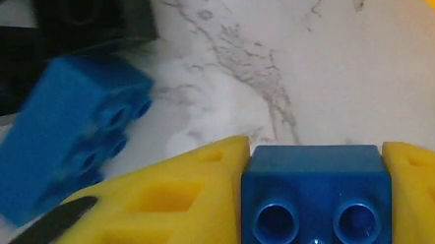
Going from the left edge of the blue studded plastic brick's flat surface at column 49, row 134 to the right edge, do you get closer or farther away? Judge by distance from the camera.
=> Closer
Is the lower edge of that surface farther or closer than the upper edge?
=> Farther
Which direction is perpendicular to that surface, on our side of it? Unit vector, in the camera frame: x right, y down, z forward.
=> x=-0.29, y=0.19, z=-0.94
